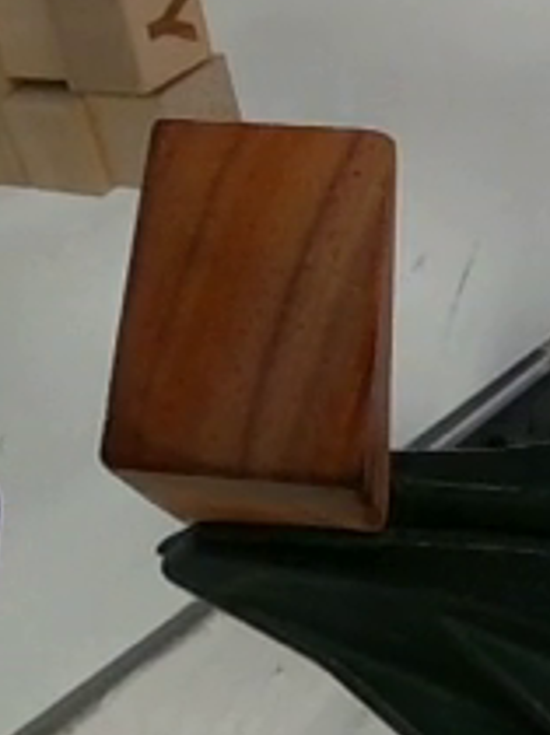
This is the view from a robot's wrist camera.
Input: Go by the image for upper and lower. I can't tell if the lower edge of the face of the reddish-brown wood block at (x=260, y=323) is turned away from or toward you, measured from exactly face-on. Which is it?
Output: toward me
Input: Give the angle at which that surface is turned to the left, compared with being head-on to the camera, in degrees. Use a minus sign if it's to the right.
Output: 8
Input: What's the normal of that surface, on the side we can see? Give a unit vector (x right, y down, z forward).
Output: x=-0.13, y=-0.17, z=-0.98
